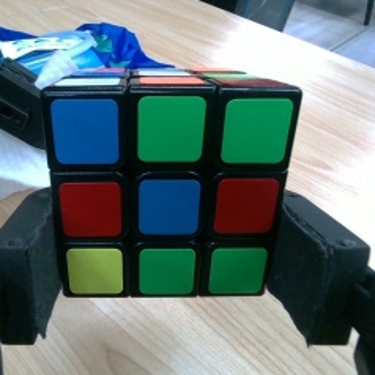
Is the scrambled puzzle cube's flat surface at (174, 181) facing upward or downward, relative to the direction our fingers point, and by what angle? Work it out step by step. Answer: Normal (right, down, forward): (0.16, 0.36, -0.92)
Fingers: (-0.15, -0.30, 0.94)
Result: down by 3°
